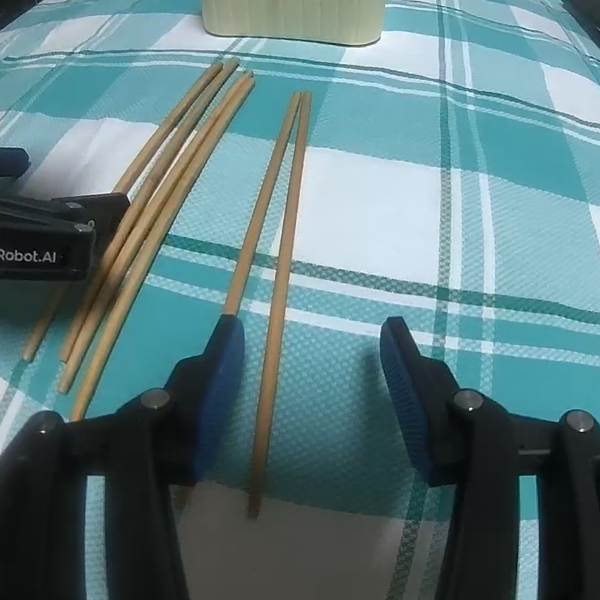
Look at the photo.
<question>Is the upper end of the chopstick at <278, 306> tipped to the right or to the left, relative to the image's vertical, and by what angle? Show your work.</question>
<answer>Ends: upper <308, 92>; lower <253, 518>
Result: 7° right</answer>
